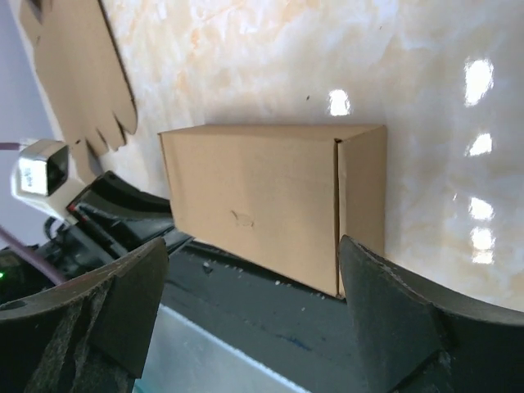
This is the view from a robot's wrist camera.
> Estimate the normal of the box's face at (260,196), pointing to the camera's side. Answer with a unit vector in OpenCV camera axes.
[-0.70, 0.27, -0.66]
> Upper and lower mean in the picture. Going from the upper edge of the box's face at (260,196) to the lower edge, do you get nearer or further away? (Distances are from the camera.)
further away
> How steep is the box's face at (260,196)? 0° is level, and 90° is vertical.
2 degrees
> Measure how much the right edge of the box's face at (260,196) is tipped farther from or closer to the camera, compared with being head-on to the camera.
closer by 47 degrees
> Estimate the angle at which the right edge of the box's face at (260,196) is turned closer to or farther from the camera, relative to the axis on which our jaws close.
closer by 45 degrees
